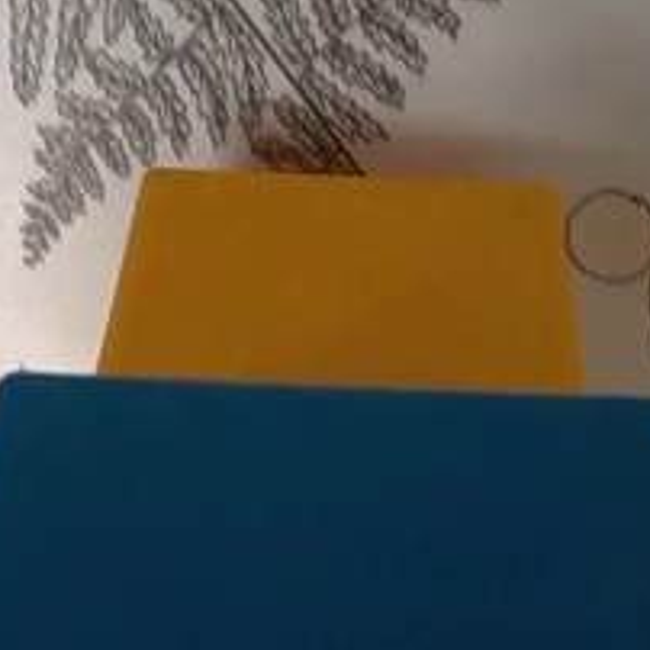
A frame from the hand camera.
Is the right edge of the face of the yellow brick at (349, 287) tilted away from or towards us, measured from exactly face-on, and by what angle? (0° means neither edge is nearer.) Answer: 4 deg away
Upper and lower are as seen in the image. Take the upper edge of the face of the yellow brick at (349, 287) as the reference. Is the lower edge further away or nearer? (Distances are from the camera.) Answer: nearer
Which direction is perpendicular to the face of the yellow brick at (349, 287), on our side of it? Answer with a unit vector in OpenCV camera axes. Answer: x=0.03, y=-0.73, z=-0.68
